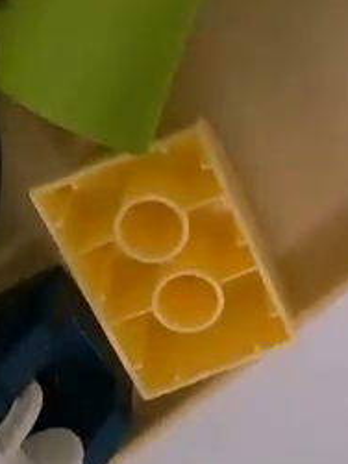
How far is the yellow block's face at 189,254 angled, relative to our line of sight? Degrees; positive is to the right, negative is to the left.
-4

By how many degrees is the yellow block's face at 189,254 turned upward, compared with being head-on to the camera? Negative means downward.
-27

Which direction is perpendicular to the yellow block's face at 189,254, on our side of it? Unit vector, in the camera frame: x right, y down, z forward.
x=-0.09, y=0.43, z=-0.90

